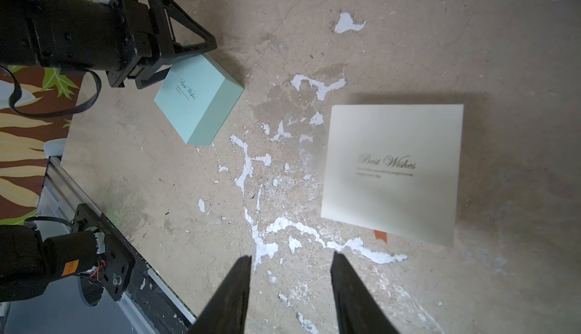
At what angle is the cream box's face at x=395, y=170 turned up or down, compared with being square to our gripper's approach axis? 31° up.
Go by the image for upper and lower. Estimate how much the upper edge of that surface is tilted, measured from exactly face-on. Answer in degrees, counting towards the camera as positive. 0
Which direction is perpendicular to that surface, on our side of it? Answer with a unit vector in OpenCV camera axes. (-0.41, -0.02, -0.91)
